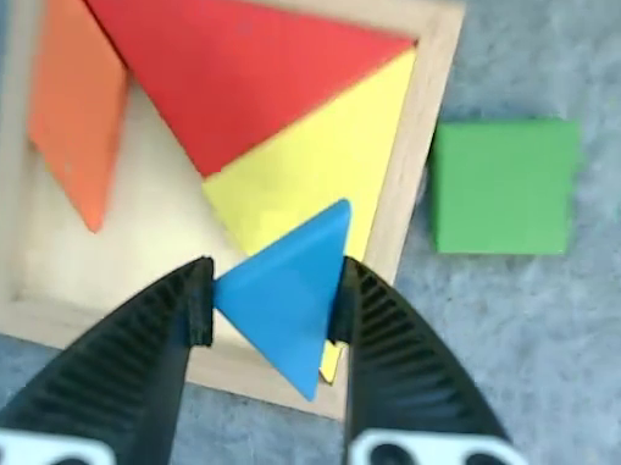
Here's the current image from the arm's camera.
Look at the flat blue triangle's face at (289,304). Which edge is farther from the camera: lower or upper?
the lower edge
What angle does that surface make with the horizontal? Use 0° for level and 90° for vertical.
16°
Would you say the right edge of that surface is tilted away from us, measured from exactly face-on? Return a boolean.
true
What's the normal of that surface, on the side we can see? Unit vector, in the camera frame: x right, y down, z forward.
[0.21, 0.45, -0.87]
